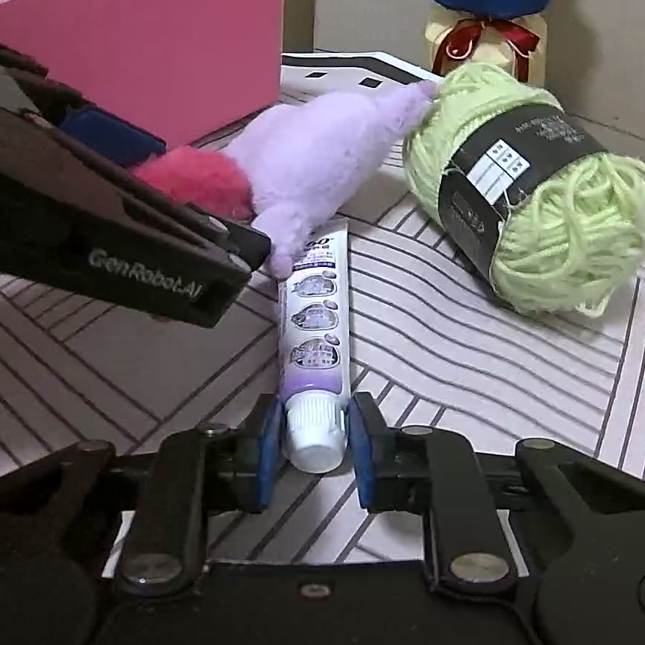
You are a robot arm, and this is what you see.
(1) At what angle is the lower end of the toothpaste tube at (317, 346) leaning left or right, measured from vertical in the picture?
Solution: left by 2 deg
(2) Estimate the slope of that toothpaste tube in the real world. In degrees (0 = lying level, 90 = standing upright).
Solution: 7 deg
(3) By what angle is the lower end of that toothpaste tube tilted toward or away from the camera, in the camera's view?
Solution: toward by 55 deg
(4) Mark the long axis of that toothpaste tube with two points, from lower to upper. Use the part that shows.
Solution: (313, 473) and (321, 218)
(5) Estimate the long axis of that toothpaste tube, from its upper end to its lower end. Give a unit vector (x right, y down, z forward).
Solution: (-0.01, 0.59, -0.81)
